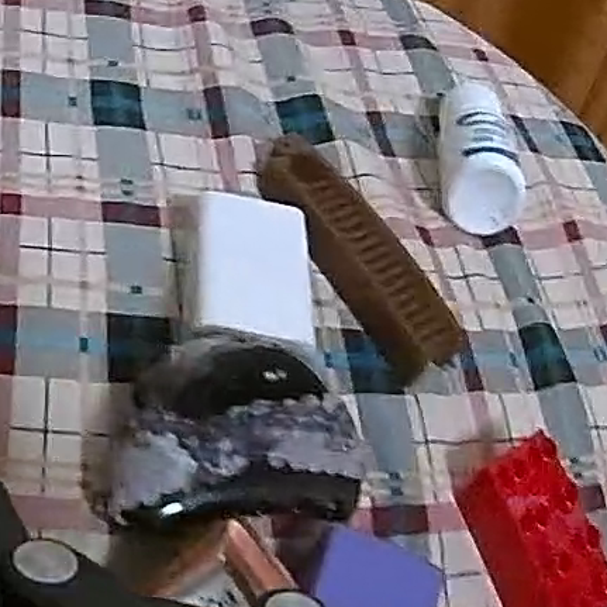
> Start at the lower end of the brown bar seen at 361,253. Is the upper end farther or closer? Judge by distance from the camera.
farther
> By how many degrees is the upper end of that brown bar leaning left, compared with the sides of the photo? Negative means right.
35
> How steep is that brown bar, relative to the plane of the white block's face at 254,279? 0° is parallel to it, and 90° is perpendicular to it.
1 degree
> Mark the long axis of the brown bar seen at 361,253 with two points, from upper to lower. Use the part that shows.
275,139 and 438,371
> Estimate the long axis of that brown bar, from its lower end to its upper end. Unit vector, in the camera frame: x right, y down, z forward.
x=-0.55, y=-0.77, z=0.32
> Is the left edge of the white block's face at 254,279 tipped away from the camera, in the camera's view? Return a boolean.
false
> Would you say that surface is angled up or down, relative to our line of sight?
up
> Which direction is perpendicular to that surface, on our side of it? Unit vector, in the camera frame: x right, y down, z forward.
x=0.40, y=-0.57, z=-0.72
